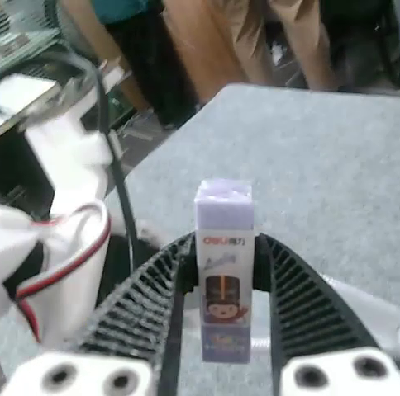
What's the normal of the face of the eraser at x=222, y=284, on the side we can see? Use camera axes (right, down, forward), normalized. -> (-0.12, 0.40, -0.91)
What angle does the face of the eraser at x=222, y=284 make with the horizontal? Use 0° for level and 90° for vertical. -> 71°
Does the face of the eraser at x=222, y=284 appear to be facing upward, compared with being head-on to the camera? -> no
